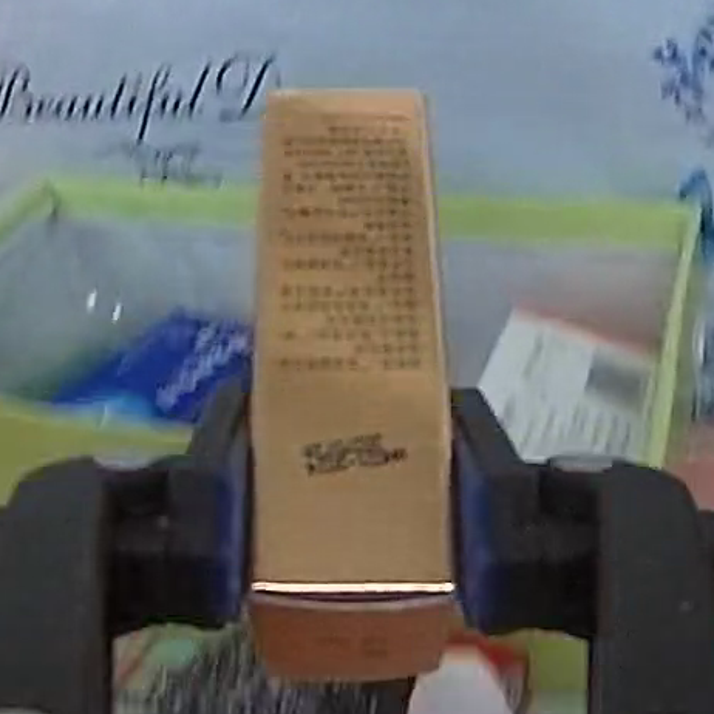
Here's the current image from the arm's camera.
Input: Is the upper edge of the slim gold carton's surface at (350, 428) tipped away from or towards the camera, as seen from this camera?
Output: away from the camera
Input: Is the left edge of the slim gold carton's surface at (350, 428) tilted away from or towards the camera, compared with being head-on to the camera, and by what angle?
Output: 2 deg away from the camera
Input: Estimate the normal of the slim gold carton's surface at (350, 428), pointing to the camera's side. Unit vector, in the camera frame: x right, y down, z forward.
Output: x=-0.03, y=-0.56, z=-0.83
